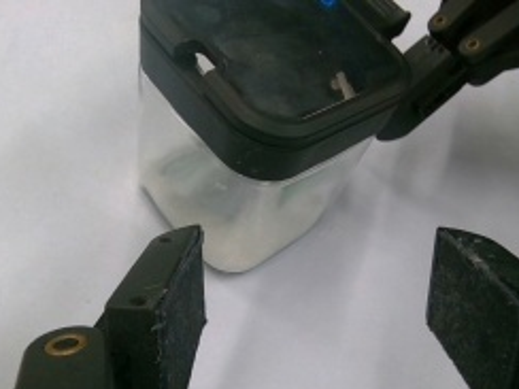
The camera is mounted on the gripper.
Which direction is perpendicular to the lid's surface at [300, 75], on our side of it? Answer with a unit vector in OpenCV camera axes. (0.25, -0.57, -0.78)
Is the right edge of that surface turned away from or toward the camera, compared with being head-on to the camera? away
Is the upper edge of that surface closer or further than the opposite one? further
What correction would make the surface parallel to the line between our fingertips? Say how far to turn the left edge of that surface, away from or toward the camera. turn it away from the camera by 16 degrees
